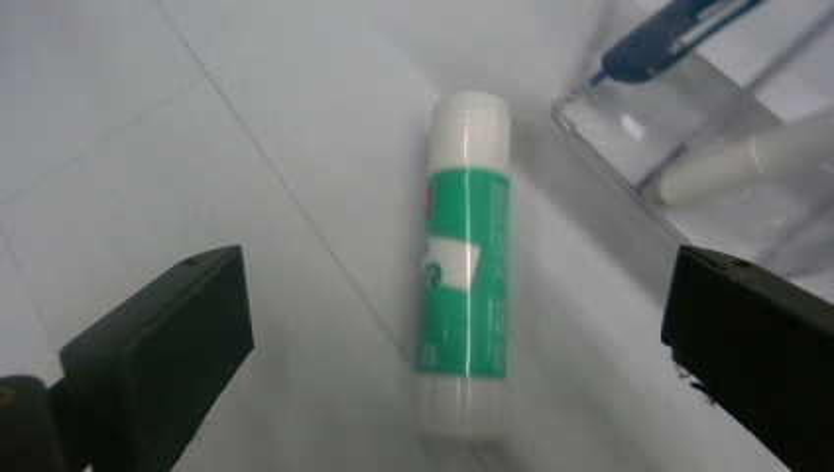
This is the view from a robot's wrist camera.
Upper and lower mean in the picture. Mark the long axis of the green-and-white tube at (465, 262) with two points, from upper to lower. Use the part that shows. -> (474, 93) and (456, 437)
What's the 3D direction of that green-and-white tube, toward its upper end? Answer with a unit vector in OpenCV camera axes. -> [0.08, -0.96, 0.25]
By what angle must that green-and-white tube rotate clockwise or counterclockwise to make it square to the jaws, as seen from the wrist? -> turn it 5 degrees CCW
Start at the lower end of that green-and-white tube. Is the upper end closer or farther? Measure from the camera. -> farther
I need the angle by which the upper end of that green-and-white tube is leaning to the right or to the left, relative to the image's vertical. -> 3 degrees right
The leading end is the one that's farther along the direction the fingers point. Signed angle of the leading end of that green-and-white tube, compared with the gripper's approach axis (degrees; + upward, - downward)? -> 57
